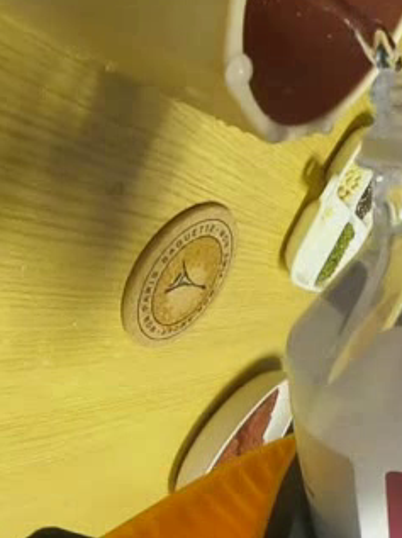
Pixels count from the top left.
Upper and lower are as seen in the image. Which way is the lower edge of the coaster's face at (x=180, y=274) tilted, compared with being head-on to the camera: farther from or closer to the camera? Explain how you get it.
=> Normal (right, down, forward): x=0.79, y=0.37, z=-0.49
Result: farther from the camera
